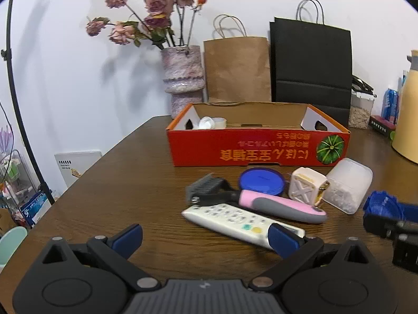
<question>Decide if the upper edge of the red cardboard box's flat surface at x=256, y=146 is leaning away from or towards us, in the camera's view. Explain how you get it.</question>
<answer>Normal (right, down, forward): x=-0.09, y=0.50, z=-0.86
Result: towards us</answer>
